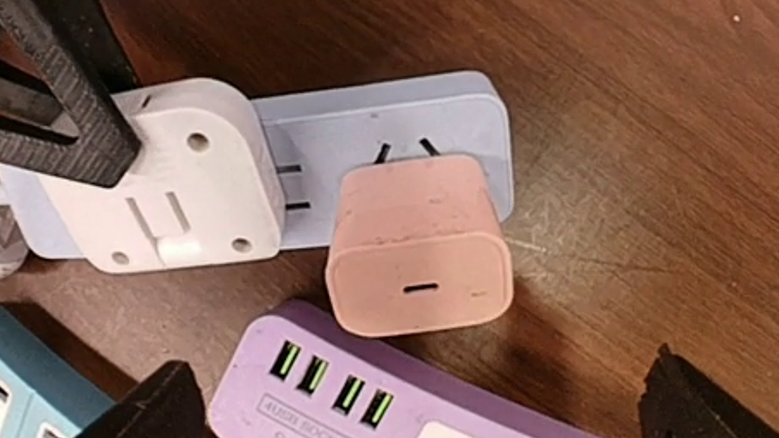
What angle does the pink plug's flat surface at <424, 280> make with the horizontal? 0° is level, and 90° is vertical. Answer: 29 deg
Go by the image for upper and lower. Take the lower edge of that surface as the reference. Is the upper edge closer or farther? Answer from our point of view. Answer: Closer
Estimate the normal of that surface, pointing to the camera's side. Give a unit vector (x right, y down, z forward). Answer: (-0.03, 0.49, -0.87)
